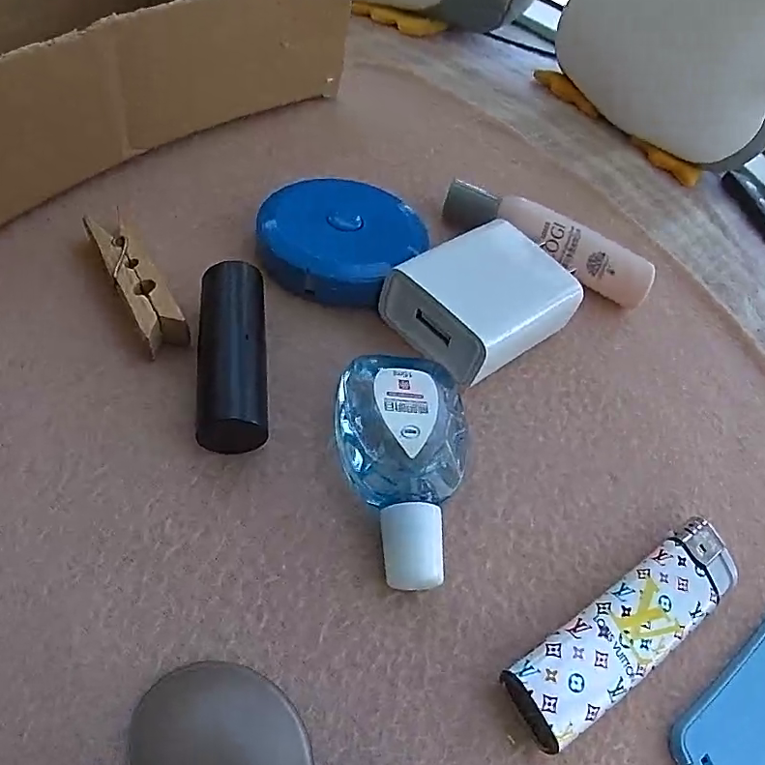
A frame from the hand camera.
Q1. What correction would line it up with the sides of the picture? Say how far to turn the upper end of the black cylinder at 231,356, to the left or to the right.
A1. Turn it 1 degree left.

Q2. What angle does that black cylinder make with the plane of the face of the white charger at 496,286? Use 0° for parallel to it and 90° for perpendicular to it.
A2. 0 degrees.

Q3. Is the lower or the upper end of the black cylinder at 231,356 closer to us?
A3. Lower.

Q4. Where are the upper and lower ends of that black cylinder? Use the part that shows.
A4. 234,260 and 229,454

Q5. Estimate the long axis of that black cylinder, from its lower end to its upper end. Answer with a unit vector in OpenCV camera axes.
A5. x=-0.07, y=-0.84, z=0.54

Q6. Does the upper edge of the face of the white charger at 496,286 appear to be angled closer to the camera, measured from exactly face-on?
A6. Nope.

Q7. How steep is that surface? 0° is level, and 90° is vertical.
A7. 2 degrees.

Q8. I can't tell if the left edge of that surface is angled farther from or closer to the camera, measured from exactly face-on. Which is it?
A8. Closer.

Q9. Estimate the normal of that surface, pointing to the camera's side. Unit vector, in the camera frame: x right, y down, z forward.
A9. x=0.20, y=-0.53, z=-0.82

